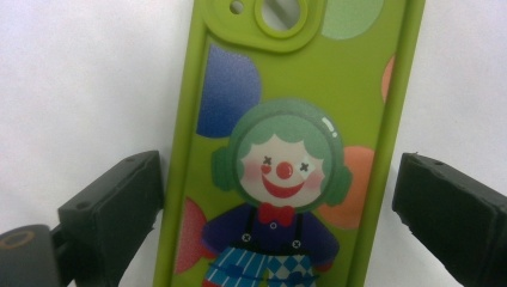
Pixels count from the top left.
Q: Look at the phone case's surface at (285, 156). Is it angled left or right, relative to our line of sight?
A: Right.
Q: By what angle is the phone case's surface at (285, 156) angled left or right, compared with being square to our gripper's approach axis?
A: Right by 4 deg.
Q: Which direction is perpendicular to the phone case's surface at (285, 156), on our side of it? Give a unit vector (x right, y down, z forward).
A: [0.08, 0.10, -0.99]
